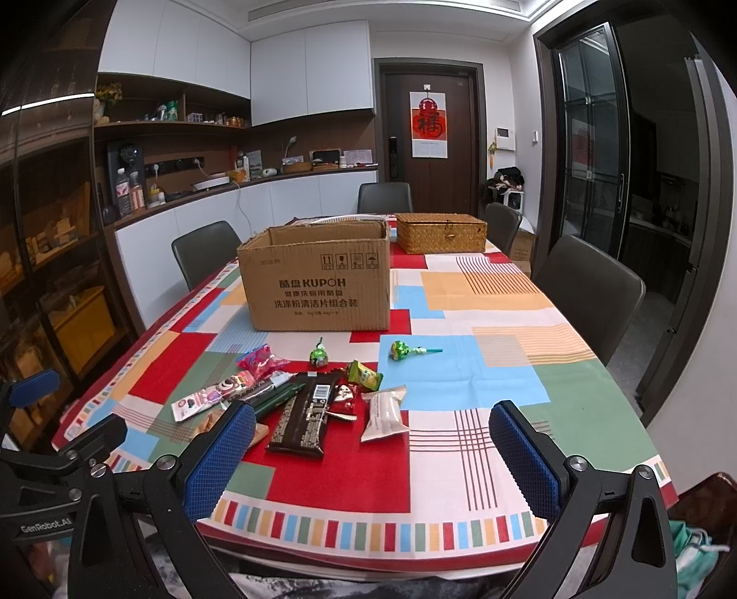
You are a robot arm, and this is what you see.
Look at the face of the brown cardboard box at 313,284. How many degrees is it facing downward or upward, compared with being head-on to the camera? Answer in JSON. {"direction": "down", "degrees": 26}
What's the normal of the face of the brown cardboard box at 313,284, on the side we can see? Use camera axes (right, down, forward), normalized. (-0.06, 0.47, -0.88)
